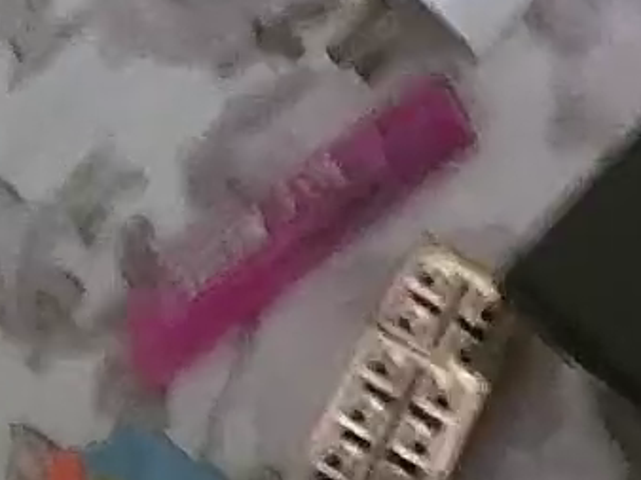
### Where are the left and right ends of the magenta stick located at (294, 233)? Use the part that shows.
(133, 378) and (465, 99)

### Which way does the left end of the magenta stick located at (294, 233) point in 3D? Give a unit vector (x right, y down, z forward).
[-0.75, 0.58, 0.31]

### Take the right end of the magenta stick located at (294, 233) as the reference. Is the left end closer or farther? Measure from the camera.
Farther.

